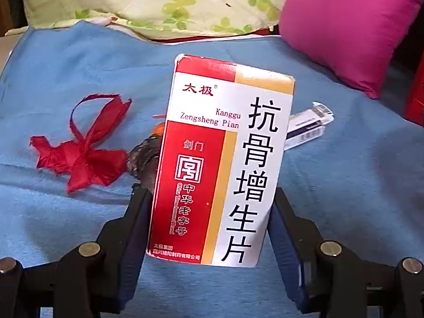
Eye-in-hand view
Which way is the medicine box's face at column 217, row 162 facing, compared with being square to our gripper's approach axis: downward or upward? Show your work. Normal (right, down, forward): [0.11, 0.17, -0.98]
Fingers: [-0.04, -0.39, 0.92]
Result: up
